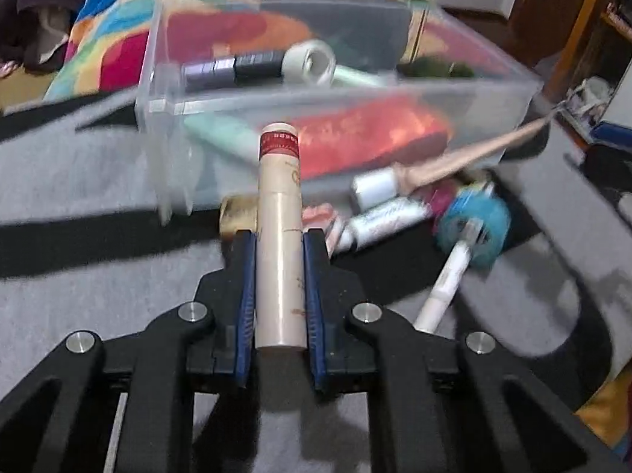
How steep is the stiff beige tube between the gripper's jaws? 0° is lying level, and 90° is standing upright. 5°
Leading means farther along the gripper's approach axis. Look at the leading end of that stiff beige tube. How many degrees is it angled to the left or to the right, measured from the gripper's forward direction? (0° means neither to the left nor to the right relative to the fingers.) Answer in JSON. {"direction": "none", "degrees": 0}
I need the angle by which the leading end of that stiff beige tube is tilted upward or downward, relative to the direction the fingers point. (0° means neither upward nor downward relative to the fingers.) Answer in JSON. {"direction": "up", "degrees": 29}
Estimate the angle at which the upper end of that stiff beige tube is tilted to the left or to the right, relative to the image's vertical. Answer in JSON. {"direction": "none", "degrees": 0}
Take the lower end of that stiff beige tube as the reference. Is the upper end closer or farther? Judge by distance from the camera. farther
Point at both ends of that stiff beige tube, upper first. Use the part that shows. (279, 122) and (281, 352)
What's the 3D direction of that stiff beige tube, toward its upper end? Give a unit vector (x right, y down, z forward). [-0.07, -0.85, 0.53]
